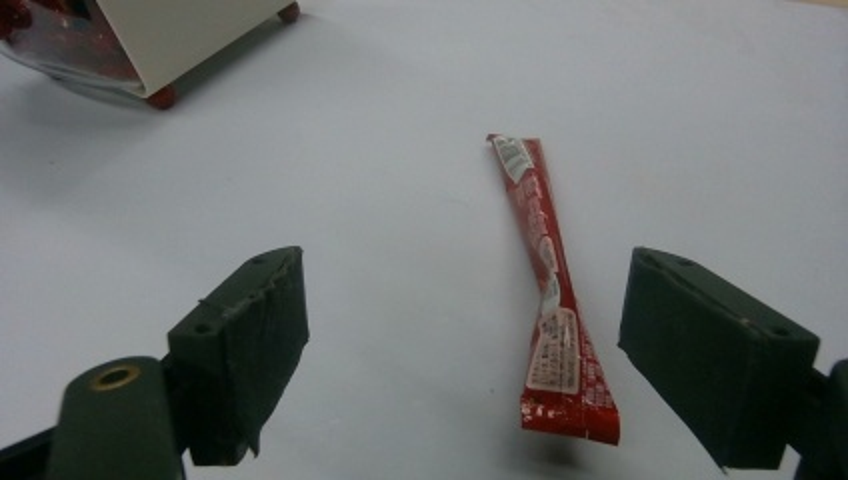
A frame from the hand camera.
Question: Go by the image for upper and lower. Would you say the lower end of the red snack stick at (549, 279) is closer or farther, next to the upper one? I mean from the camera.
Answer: closer

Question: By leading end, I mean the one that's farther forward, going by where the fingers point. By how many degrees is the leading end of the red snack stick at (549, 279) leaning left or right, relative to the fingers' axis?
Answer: 4 degrees right

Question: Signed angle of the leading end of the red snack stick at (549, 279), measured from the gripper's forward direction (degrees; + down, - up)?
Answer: -27

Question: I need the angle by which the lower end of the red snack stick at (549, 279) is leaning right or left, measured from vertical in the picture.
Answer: 11 degrees right

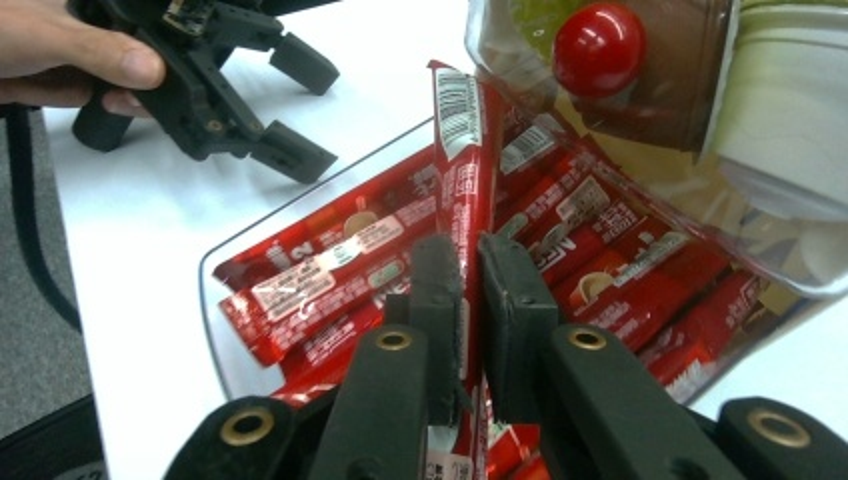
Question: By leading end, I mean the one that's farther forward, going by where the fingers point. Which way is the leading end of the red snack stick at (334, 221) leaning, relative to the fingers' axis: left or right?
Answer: right

